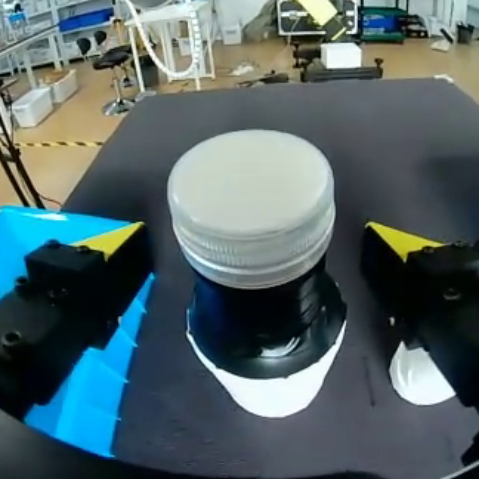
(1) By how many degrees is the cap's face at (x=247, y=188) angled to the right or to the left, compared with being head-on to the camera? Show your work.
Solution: Normal (right, down, forward): [-0.11, -0.54, -0.83]
Result: 7° to the left
